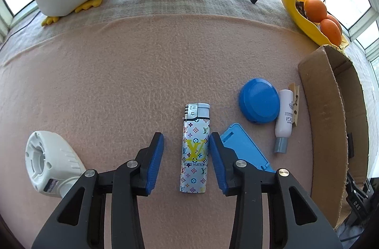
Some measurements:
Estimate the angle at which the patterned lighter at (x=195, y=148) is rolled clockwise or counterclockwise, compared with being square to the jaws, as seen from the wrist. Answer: 4 degrees CW
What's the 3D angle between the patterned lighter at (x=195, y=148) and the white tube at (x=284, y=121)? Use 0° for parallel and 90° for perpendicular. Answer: 12 degrees
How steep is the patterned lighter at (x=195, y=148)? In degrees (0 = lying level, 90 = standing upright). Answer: 5 degrees
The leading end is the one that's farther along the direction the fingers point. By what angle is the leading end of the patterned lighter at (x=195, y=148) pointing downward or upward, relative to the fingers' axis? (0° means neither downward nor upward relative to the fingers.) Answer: 61 degrees up
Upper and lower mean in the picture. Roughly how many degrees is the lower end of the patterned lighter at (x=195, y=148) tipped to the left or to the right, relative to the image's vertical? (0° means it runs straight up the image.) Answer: 4 degrees left
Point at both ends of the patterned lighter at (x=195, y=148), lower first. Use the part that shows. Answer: (x=191, y=193) and (x=198, y=102)
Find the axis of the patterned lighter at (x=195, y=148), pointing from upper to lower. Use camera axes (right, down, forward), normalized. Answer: (-0.07, 1.00, -0.06)
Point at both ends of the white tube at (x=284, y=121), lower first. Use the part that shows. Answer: (x=278, y=153) and (x=287, y=89)
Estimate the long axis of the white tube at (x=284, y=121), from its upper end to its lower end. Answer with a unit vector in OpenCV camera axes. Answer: (-0.28, 0.96, -0.06)
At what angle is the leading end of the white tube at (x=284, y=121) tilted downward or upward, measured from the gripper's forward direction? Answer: 62 degrees up
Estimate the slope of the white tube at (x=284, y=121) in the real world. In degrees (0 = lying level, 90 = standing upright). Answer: 7 degrees
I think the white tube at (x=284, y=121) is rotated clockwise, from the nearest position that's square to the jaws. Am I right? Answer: yes
